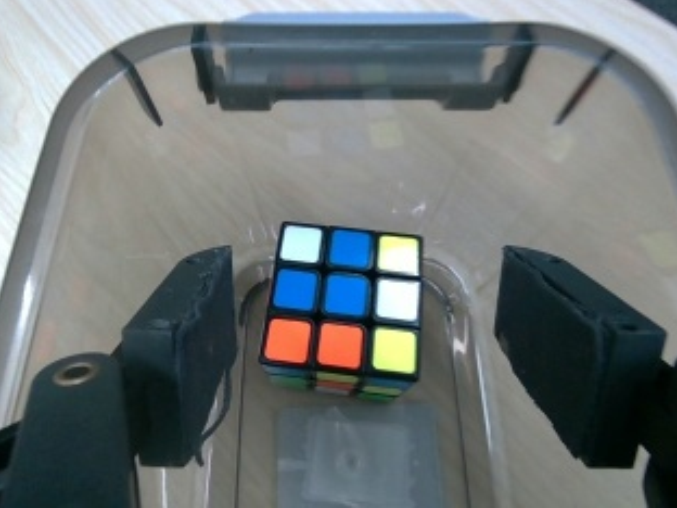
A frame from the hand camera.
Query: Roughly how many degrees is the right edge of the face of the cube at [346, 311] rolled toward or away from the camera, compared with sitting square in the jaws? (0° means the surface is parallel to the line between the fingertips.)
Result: 1° toward.
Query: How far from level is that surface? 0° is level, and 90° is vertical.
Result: 1°.
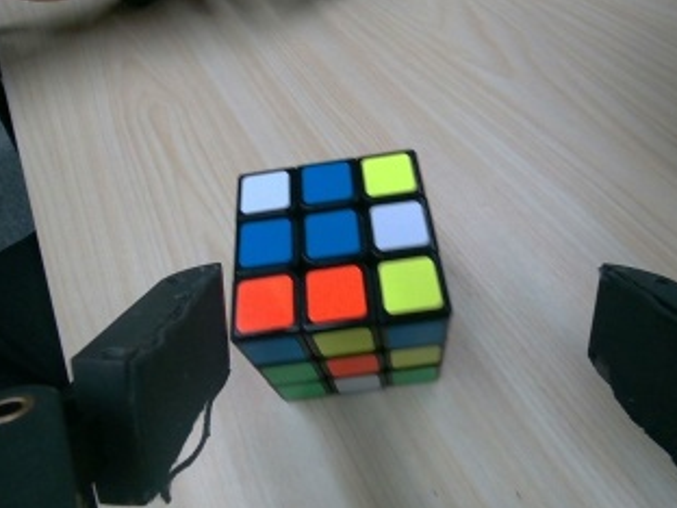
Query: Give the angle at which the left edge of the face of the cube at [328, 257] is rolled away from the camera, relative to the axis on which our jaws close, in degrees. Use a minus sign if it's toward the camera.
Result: 7
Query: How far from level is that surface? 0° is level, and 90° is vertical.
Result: 2°.
